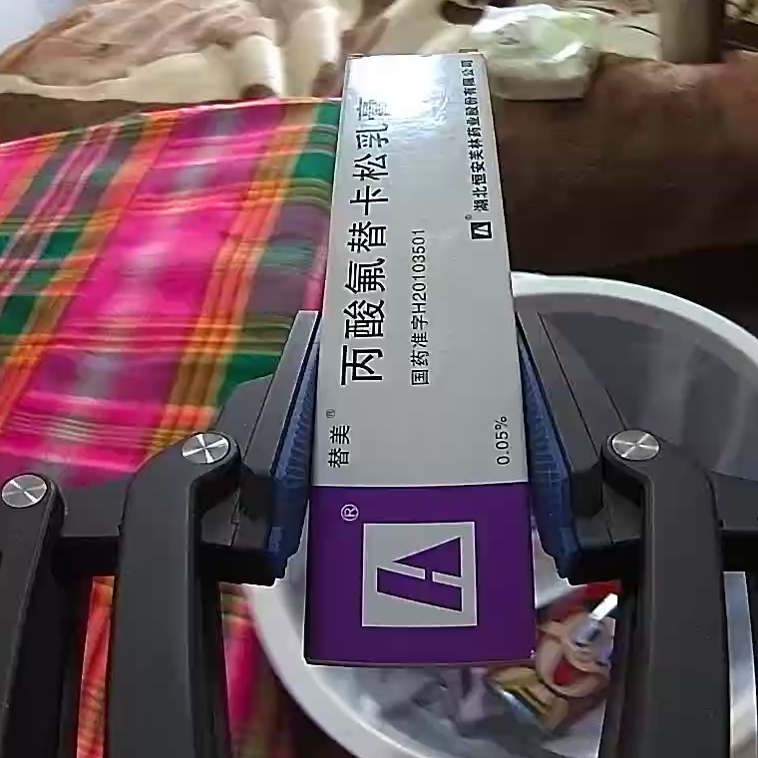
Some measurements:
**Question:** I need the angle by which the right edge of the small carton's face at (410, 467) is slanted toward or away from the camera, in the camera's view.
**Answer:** 5° toward the camera.

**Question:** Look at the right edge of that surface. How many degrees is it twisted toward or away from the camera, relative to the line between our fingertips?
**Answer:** 5° toward the camera.

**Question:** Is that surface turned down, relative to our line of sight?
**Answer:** No.

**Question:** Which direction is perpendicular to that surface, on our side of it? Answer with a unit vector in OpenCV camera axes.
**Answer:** [-0.12, -0.38, -0.92]

